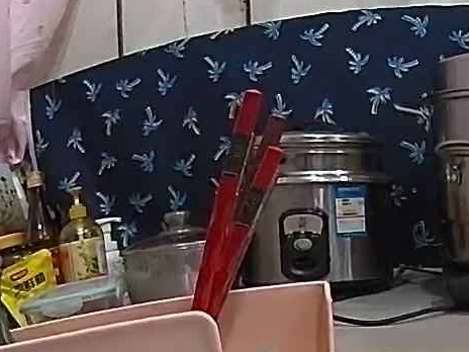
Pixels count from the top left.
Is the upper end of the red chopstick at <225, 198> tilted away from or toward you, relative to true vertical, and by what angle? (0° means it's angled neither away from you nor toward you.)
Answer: Toward by 8°.
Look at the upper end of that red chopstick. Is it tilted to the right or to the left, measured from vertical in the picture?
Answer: Right.
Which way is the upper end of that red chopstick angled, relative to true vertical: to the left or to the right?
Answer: Right.
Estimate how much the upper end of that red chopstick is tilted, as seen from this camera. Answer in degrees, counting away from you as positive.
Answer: -6
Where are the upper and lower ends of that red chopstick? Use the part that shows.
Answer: <256, 89> and <198, 309>
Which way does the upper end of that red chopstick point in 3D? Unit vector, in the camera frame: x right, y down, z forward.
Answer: x=0.23, y=-0.97, z=-0.07
